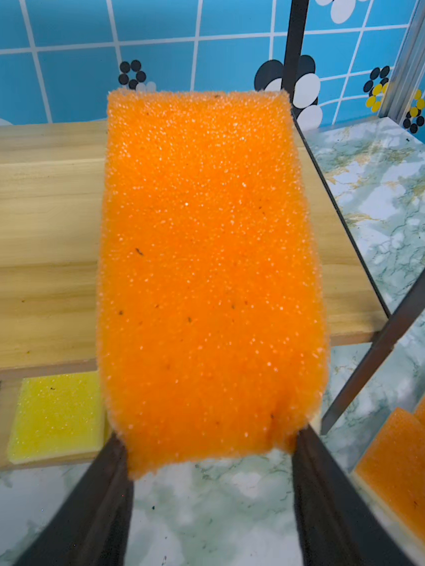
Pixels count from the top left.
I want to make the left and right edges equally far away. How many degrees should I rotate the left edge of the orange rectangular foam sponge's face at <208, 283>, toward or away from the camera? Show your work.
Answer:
Normal (right, down, forward): (0.10, -0.32, -0.94)
Result: turn it away from the camera by 5°
